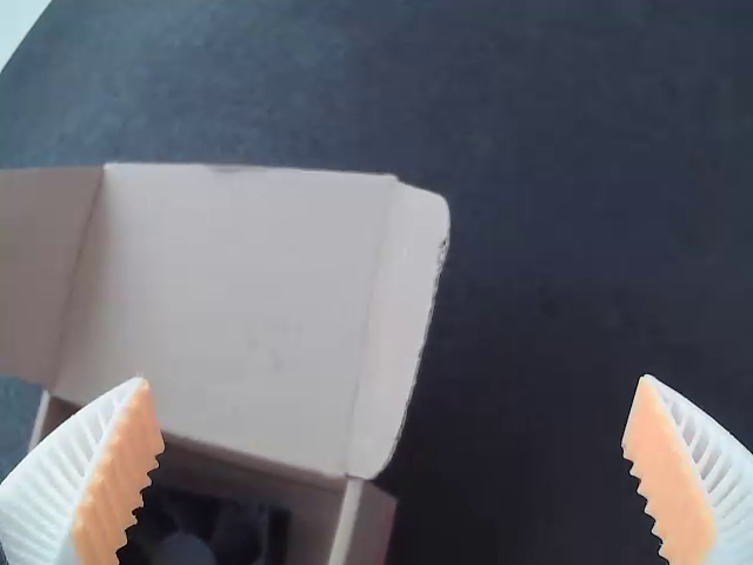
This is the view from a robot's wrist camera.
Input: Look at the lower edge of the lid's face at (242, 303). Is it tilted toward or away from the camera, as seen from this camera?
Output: Toward.
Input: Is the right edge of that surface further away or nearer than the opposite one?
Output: Nearer.
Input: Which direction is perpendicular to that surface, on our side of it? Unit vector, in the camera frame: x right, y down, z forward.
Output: [-0.20, -0.27, -0.94]
